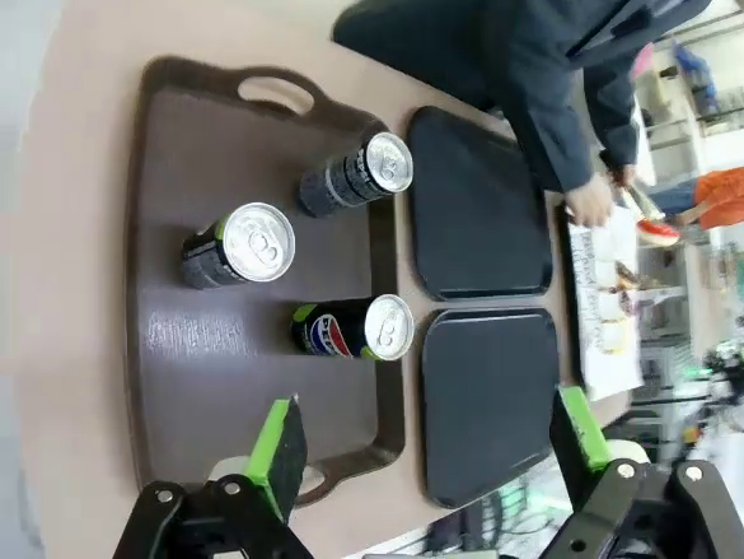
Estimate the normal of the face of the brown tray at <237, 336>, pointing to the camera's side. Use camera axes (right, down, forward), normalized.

(0.63, -0.08, -0.77)

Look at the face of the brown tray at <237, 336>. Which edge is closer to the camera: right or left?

Left

